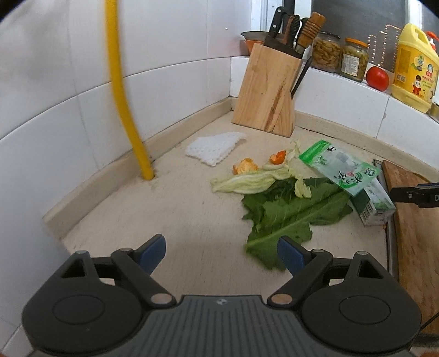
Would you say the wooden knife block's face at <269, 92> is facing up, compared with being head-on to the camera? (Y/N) N
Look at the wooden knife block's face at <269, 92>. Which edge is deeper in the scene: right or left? Left
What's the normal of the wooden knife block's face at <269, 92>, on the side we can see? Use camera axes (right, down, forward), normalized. x=-0.45, y=0.55, z=-0.70
